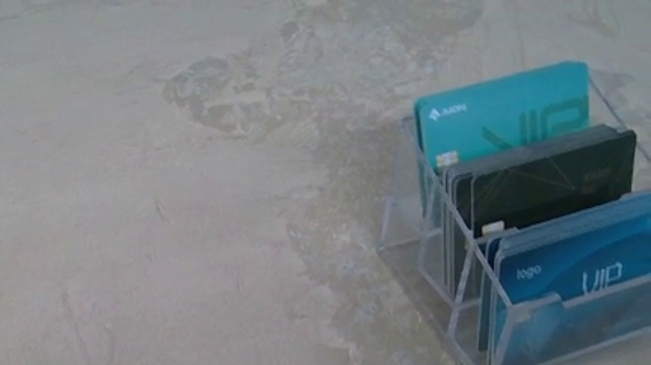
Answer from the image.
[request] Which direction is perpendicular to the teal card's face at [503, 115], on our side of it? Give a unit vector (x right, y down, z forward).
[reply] (0.44, -0.15, -0.89)
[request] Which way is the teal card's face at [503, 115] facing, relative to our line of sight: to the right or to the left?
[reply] to the right
